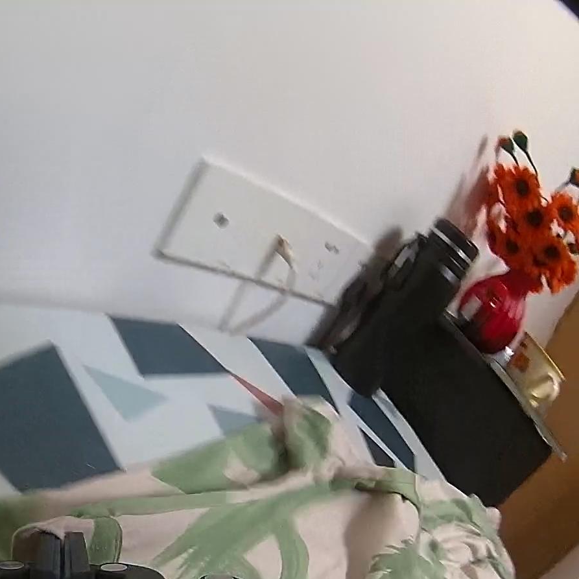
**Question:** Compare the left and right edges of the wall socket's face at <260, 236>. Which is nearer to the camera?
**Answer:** Left

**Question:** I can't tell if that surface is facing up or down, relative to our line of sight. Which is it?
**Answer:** Down

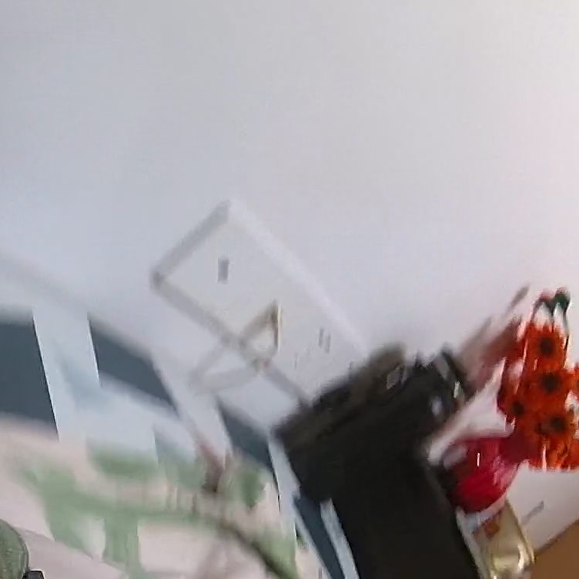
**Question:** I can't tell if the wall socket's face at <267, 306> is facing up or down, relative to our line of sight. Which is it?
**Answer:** Down

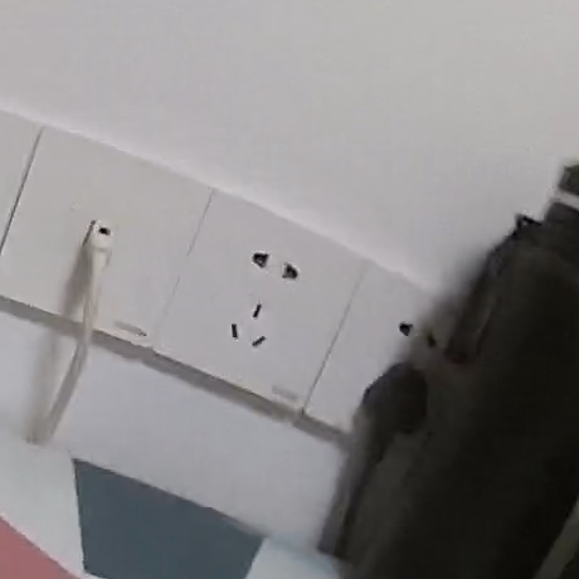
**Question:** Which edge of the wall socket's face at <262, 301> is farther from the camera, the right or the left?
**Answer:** Right

